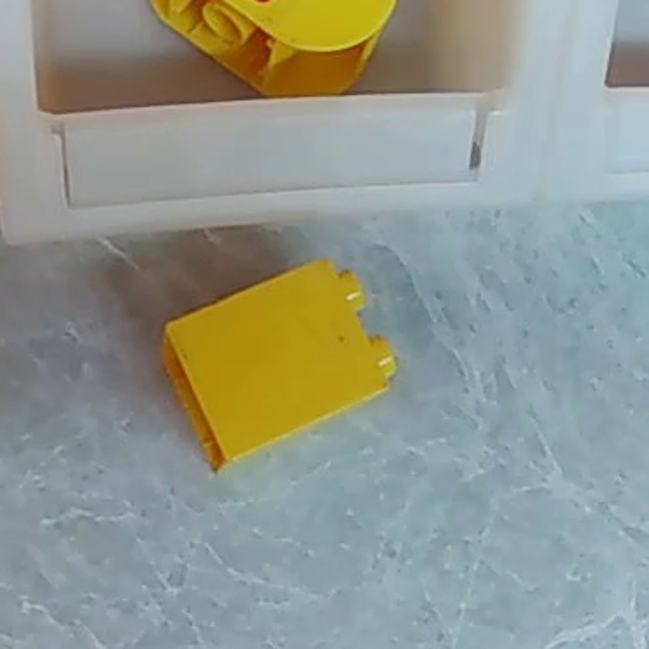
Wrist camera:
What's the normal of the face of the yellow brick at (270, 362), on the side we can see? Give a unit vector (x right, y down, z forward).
x=0.17, y=-0.20, z=-0.97
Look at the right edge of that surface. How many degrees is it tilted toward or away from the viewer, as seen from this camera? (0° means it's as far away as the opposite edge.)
7 degrees away from the viewer
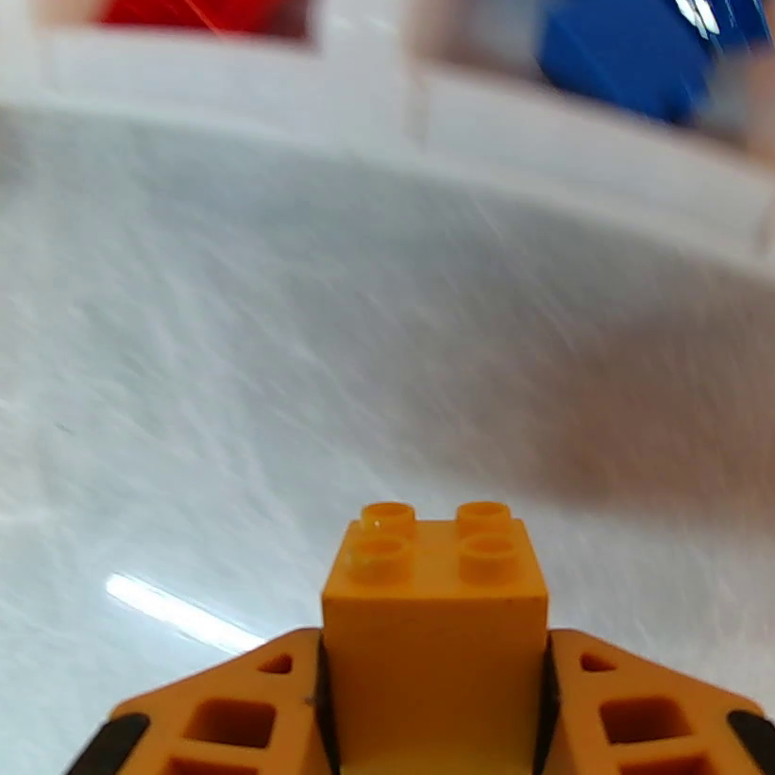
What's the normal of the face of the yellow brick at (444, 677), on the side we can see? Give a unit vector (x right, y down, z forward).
x=-0.05, y=0.08, z=-1.00
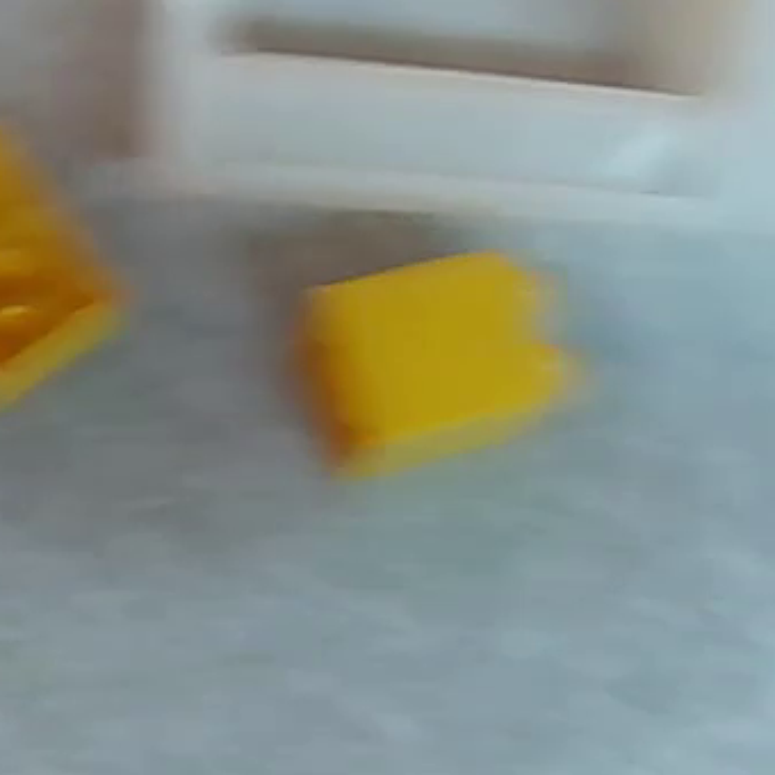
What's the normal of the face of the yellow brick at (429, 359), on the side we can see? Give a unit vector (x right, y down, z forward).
x=0.19, y=-0.26, z=-0.95
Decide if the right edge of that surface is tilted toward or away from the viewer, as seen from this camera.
away from the viewer
